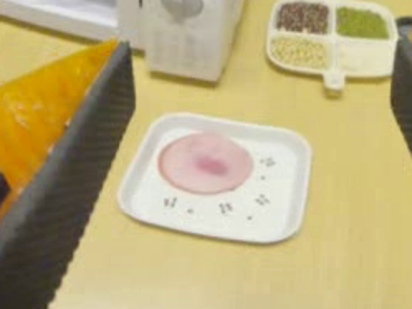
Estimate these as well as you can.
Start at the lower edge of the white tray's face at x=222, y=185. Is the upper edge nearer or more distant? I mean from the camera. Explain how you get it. Normal (right, down, forward): [0.05, -0.57, -0.82]
Result: more distant
